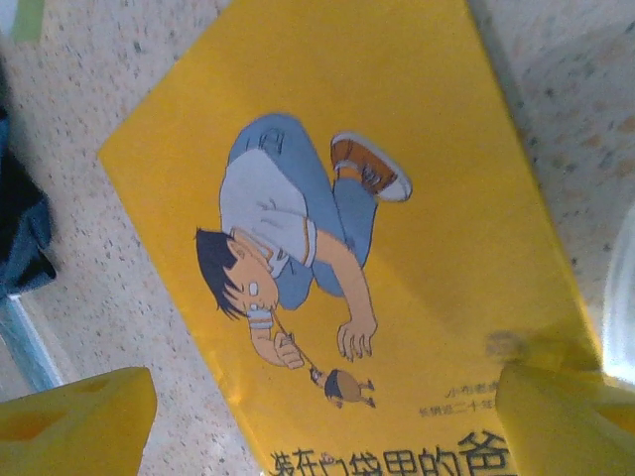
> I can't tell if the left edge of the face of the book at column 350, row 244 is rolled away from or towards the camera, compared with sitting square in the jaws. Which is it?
Away from the camera
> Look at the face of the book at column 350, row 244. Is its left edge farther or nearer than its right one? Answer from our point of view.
Farther
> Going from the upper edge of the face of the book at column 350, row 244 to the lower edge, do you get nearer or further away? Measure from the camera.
Further away
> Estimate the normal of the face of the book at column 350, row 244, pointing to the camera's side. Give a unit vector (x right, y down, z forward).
(-0.52, 0.30, -0.80)
